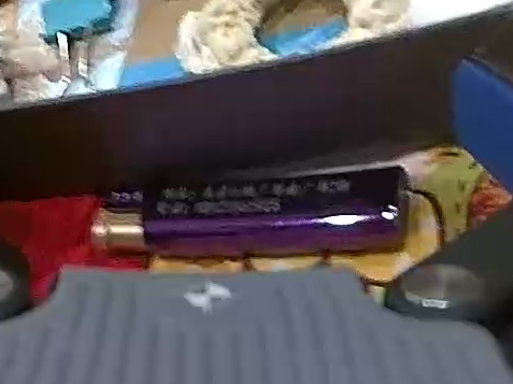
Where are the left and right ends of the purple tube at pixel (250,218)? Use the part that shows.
(91,225) and (408,203)
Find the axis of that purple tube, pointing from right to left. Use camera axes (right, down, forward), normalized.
(-0.93, 0.08, 0.35)
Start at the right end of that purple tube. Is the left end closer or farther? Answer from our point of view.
farther
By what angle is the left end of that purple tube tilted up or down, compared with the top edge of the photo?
4° down
